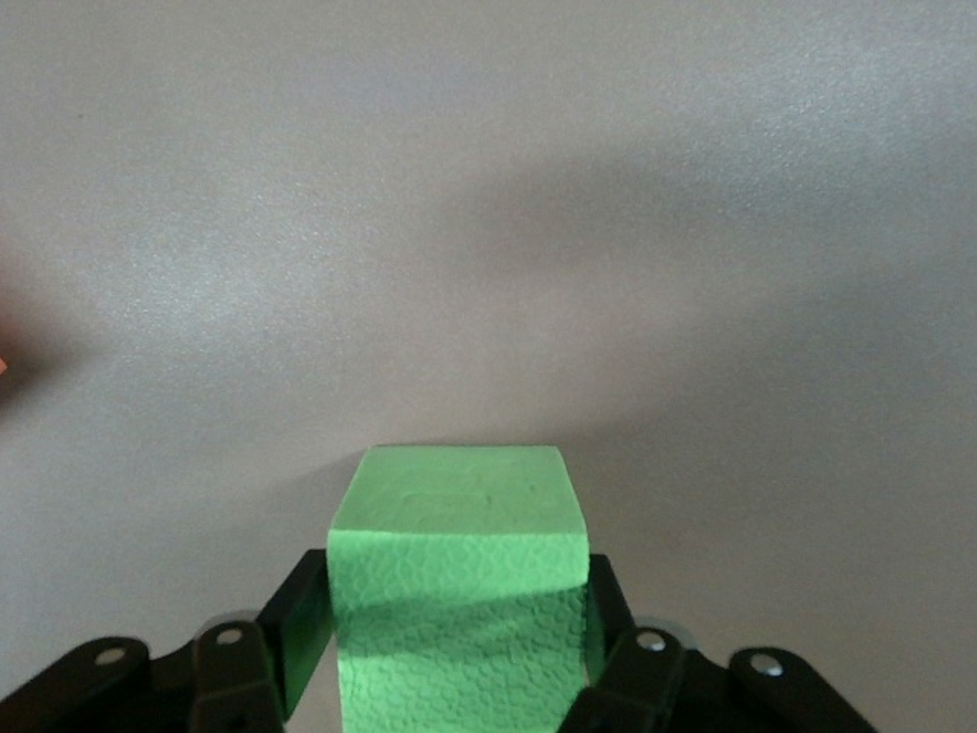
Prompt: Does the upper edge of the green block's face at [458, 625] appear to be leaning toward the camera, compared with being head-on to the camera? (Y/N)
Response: Y

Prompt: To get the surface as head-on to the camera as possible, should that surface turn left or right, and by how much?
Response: turn it right by 4°

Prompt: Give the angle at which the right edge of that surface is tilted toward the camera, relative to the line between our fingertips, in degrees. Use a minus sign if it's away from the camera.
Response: 0

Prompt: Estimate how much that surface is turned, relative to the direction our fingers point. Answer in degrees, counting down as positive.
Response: 7

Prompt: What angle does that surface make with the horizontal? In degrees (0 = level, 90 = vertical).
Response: 1°

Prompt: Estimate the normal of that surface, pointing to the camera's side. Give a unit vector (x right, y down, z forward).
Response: [-0.01, 0.19, -0.98]

